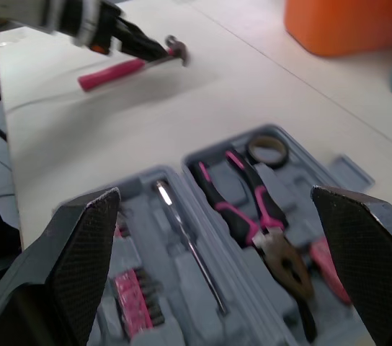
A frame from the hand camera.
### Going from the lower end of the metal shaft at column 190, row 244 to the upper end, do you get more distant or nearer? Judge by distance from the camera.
More distant

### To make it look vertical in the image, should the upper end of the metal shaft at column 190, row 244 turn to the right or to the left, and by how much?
Turn it 28 degrees to the right

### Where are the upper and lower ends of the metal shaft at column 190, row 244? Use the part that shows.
column 158, row 181 and column 226, row 313

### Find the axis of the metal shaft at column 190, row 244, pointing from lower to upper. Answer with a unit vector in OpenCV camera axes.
x=-0.43, y=-0.66, z=0.62

